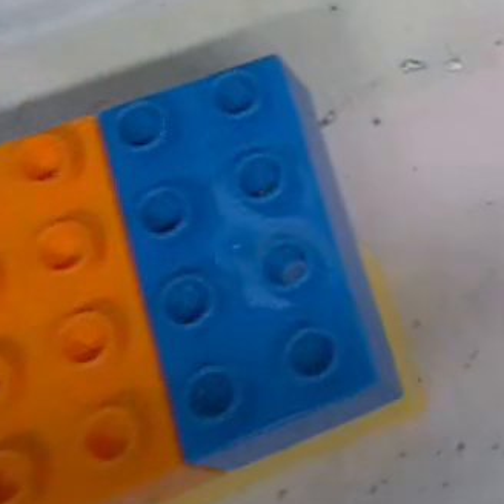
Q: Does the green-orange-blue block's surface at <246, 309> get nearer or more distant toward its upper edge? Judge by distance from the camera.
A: more distant
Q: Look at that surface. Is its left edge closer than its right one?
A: no
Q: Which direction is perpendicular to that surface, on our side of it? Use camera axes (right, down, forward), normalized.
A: x=-0.33, y=-0.24, z=-0.91
